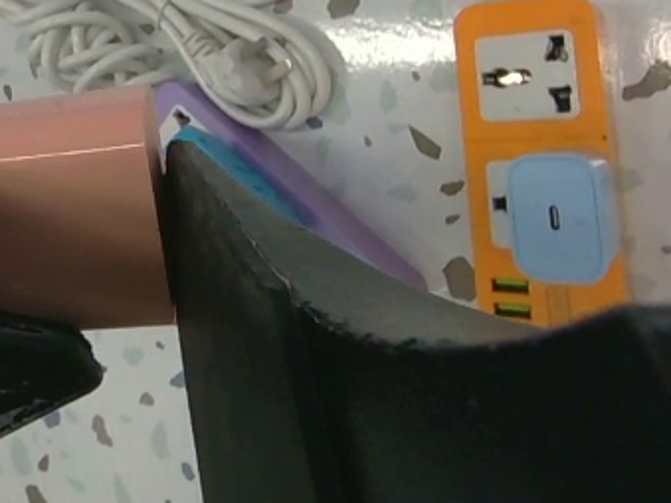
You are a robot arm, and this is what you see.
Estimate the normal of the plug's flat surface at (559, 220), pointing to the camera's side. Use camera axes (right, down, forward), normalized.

(-0.42, 0.13, -0.90)

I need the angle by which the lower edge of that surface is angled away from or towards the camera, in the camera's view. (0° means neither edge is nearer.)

6° away.

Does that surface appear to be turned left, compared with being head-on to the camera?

Yes.

